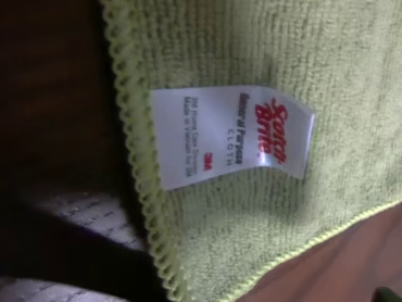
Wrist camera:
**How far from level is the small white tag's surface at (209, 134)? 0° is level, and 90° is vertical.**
2 degrees.

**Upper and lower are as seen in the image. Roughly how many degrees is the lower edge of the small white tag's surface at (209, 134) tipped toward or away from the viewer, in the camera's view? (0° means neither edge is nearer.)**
Away by 17 degrees.

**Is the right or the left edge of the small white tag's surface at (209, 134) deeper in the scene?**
Right.

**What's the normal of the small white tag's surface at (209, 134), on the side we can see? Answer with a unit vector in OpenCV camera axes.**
x=0.45, y=0.29, z=-0.84

